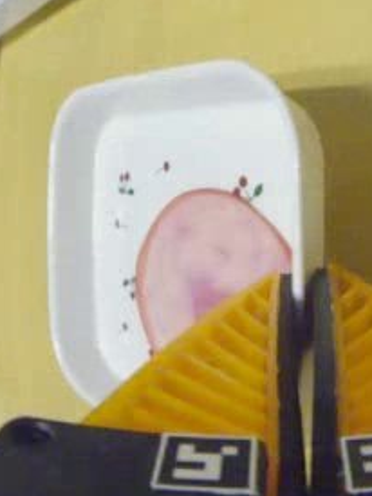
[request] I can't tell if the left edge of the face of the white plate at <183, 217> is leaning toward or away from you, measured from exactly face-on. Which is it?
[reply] Away from me.
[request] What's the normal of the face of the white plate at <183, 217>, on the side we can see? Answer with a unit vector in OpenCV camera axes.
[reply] [-0.77, -0.01, -0.63]
